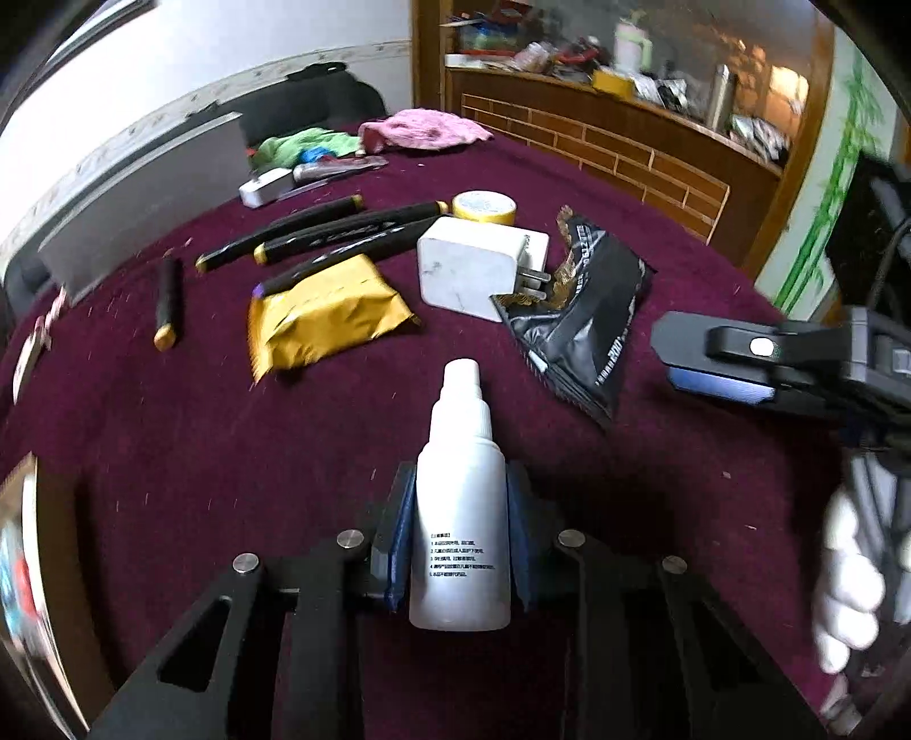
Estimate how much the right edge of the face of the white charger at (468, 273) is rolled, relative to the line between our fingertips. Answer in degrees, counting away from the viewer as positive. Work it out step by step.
Normal (right, down, forward): (-0.35, 0.71, -0.61)
Line between the fingertips: (1.00, 0.01, 0.01)
Result: -21

